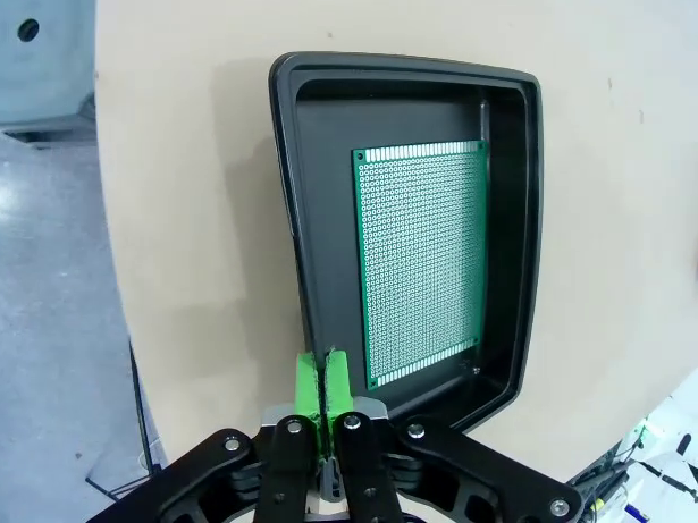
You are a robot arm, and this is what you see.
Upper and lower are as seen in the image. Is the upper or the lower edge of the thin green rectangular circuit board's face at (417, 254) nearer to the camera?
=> The upper edge
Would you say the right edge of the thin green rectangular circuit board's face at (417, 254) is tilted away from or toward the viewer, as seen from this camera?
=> Away from the viewer
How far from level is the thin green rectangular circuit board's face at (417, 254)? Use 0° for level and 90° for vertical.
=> 4°
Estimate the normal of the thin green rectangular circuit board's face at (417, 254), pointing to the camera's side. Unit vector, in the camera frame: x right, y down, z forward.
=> (0.46, 0.26, -0.85)
